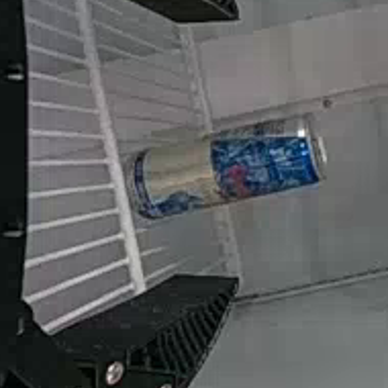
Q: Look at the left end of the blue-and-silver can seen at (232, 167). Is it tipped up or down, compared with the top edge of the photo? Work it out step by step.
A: Ends: left (129, 193); right (322, 144)
Result: Down
